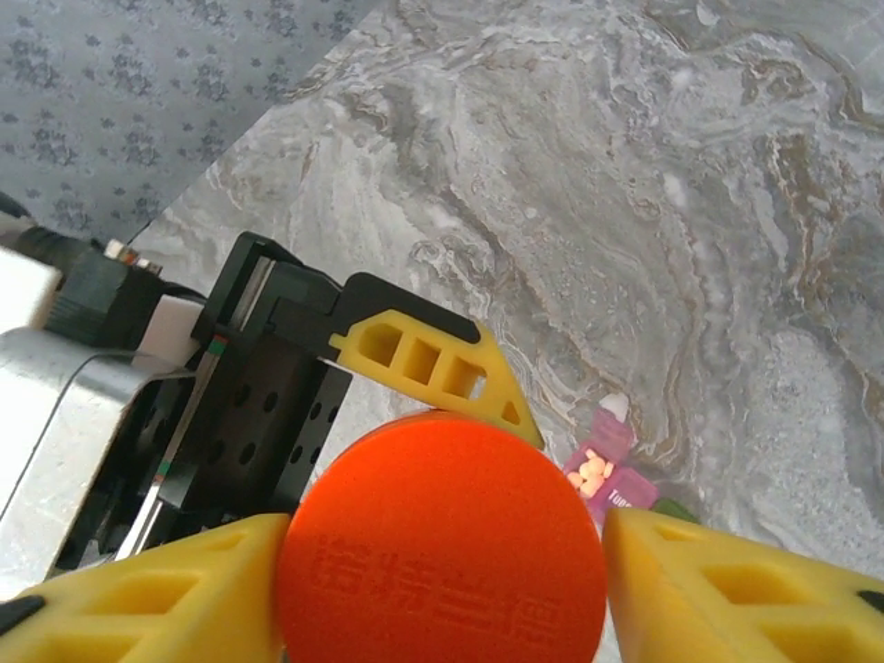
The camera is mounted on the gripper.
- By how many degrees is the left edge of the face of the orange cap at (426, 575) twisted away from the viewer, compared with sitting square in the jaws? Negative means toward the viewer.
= -3
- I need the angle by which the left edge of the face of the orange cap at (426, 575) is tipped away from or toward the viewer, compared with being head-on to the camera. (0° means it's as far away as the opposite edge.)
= 1 degree toward
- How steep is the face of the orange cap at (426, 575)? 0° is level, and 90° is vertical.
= 26 degrees
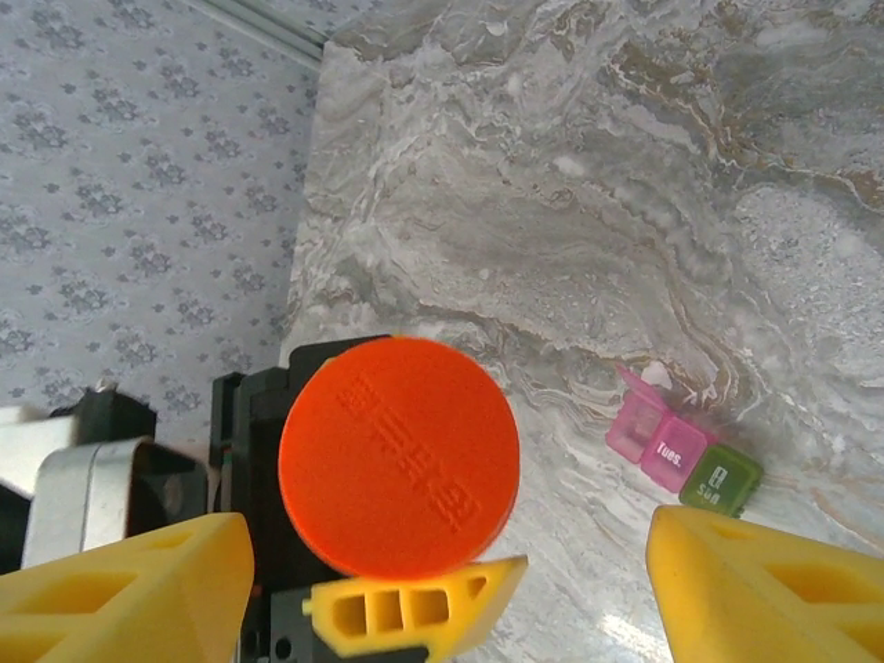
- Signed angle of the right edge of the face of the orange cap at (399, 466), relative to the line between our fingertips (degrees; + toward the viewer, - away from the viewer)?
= -1
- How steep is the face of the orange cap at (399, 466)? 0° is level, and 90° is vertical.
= 47 degrees
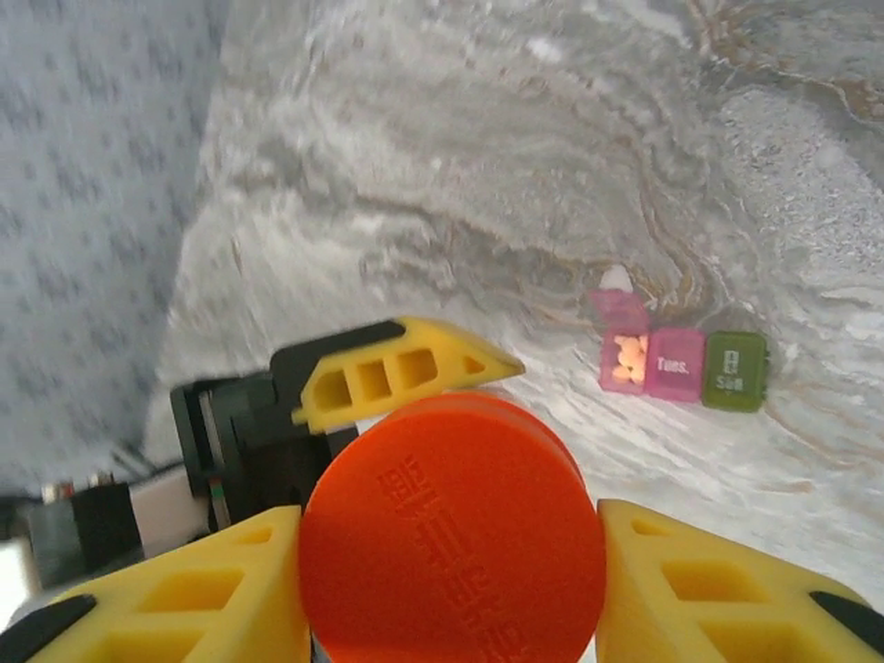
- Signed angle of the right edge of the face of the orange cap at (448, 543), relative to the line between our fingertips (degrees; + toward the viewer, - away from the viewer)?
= 6
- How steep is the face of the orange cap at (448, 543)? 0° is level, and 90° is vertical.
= 29 degrees
